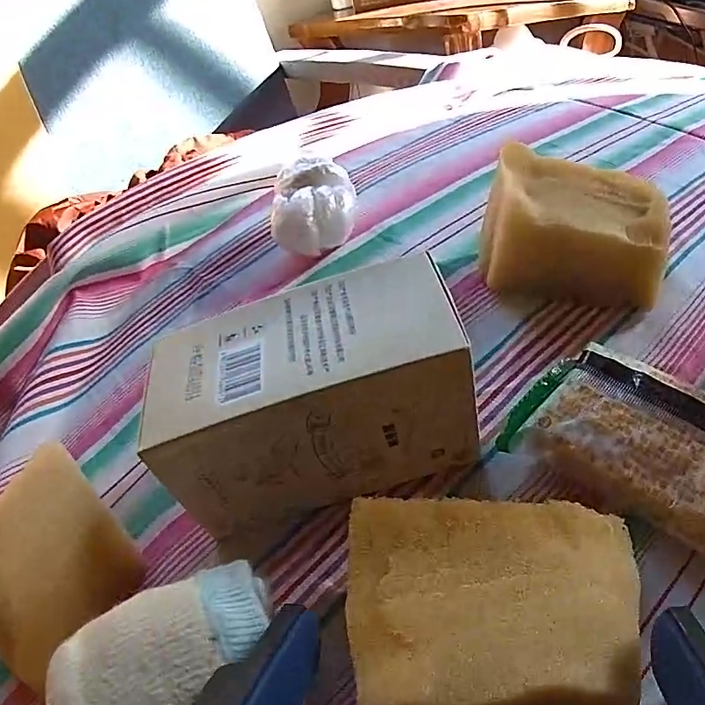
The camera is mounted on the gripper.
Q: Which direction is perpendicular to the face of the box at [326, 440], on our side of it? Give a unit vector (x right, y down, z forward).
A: [0.15, 0.62, -0.77]
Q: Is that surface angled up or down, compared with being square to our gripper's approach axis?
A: Down
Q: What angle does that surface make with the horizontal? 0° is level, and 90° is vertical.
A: 89 degrees
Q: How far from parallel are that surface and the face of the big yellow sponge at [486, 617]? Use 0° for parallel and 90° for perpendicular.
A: 85 degrees
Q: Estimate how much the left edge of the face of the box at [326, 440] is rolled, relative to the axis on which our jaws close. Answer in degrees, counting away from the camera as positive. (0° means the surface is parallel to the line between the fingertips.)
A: -18
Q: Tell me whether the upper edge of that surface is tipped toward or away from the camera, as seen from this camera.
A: Toward
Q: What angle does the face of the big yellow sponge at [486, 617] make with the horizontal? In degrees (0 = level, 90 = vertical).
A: 10 degrees
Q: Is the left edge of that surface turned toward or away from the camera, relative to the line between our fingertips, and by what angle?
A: Toward by 1 degree
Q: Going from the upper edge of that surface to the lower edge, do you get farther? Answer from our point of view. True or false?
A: False
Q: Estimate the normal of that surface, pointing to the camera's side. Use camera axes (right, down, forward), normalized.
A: [-0.13, -0.82, -0.57]
